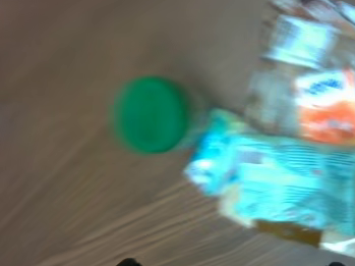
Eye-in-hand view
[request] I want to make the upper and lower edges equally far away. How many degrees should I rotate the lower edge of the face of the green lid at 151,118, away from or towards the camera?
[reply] turn it towards the camera by 2°
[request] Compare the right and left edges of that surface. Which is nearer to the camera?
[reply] right
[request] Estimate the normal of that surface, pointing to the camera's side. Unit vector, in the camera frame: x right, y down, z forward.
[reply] (-0.42, 0.07, -0.91)
